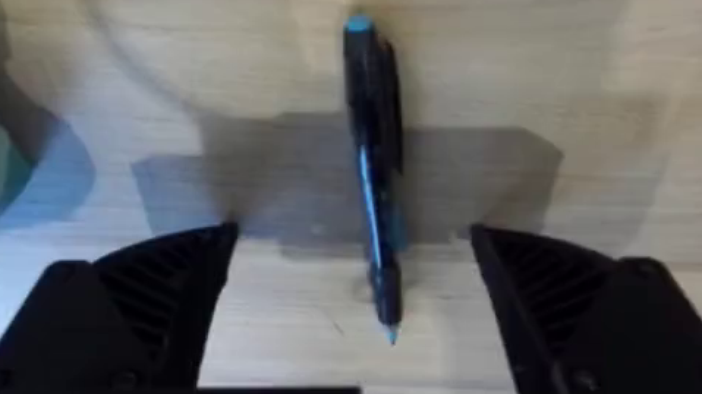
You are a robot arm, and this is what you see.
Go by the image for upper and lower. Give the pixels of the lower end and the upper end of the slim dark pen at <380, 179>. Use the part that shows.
<390, 343> and <369, 14>
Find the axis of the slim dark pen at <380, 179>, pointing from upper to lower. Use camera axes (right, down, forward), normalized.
(0.08, 0.78, 0.62)
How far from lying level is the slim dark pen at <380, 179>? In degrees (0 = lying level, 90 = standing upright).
0°
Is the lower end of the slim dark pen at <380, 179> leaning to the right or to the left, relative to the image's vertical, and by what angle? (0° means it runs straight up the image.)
4° right
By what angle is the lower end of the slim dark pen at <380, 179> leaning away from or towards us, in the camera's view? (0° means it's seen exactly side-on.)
41° away
